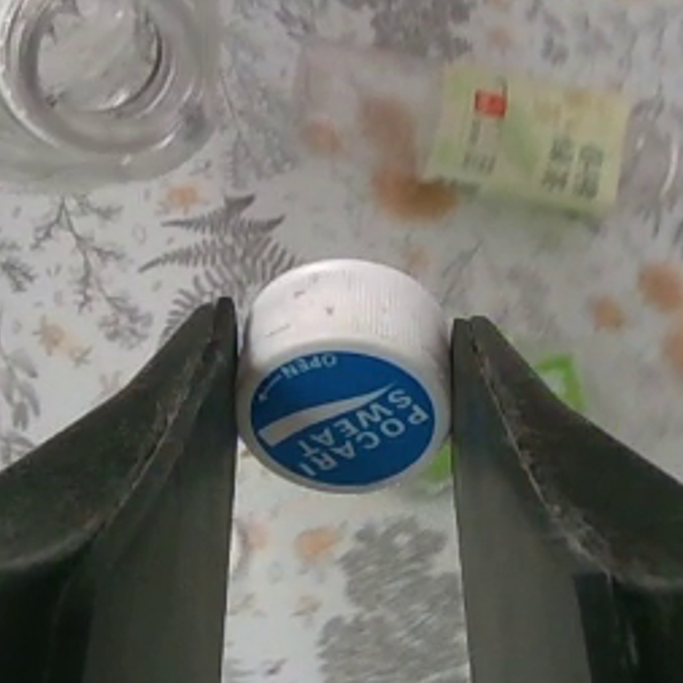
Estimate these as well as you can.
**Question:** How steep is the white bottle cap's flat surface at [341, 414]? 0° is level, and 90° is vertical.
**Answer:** 61°

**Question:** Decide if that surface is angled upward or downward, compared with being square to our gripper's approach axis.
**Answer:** upward

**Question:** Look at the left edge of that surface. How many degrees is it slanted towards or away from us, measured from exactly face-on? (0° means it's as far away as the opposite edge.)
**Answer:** 3° away from us

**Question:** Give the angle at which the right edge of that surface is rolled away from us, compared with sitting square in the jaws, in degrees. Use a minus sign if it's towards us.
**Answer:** -1

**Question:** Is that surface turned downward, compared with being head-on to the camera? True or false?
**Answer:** true

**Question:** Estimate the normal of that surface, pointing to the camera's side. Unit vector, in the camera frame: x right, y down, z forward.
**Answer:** (-0.04, 0.61, -0.79)

